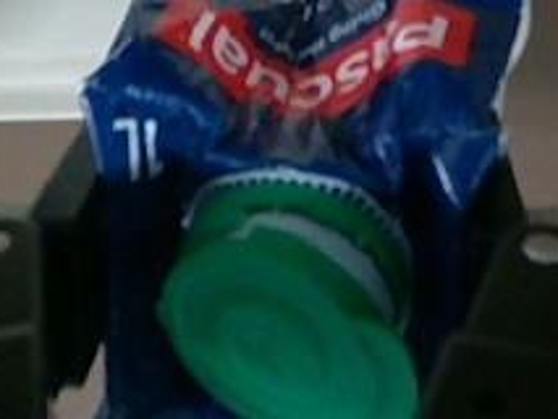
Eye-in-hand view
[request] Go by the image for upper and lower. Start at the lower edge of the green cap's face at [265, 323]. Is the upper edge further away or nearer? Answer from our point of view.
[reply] nearer
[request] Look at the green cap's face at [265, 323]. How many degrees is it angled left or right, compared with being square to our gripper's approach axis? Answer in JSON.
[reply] {"direction": "left", "degrees": 14}
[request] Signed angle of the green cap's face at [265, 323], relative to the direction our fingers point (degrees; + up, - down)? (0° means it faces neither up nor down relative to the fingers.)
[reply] -9
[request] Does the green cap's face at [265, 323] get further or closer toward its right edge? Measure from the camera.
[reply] closer
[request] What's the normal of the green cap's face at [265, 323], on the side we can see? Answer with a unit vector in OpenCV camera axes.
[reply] x=-0.30, y=0.59, z=-0.75
